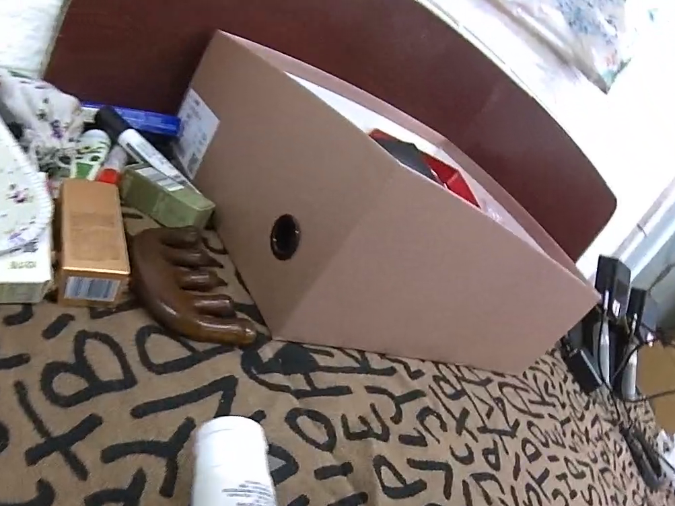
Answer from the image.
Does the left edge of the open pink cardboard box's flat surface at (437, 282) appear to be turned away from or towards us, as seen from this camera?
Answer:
towards us
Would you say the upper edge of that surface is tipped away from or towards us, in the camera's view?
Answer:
towards us
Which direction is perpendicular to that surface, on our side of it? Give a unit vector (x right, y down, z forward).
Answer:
x=0.42, y=0.63, z=-0.66
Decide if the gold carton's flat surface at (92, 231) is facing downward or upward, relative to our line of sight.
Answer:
upward
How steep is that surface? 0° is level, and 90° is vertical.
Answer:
6 degrees
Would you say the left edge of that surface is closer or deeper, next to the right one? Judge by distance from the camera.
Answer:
closer
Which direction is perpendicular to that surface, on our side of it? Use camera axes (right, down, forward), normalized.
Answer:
x=0.53, y=-0.72, z=-0.44
